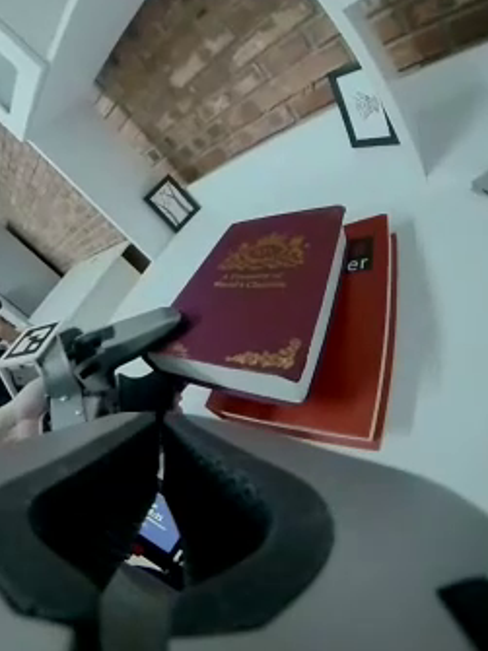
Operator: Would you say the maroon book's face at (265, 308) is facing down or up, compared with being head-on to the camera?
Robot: up
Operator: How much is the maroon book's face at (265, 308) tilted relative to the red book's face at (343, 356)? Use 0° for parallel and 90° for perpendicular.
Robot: 15 deg
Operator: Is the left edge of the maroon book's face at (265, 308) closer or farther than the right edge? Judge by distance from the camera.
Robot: farther
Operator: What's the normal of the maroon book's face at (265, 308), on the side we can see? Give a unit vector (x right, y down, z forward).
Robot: (-0.29, -0.67, -0.69)
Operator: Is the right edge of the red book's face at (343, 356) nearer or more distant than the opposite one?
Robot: nearer
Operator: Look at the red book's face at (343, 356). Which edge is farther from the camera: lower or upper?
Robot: the upper edge
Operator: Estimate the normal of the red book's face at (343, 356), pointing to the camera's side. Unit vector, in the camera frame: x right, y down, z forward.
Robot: (-0.53, -0.55, -0.65)
